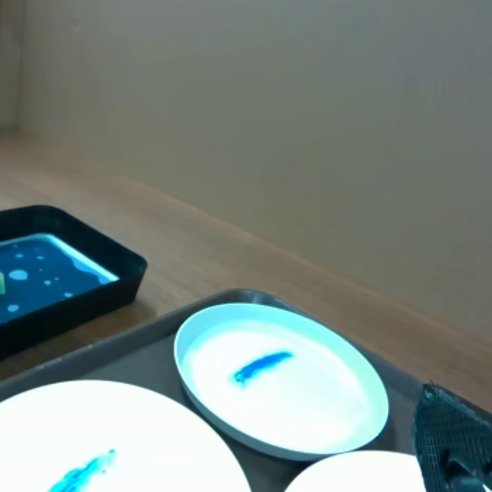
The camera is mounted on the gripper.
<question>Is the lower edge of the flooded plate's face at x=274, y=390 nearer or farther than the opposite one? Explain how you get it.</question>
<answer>Normal (right, down, forward): [0.24, -0.88, -0.40]
Result: nearer</answer>
